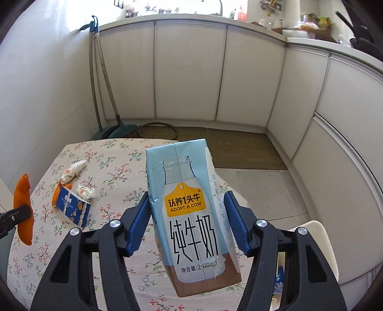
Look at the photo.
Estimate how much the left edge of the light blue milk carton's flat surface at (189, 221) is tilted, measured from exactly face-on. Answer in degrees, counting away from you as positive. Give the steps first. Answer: Normal (right, down, forward): (-0.02, -0.42, -0.91)
Result: 2
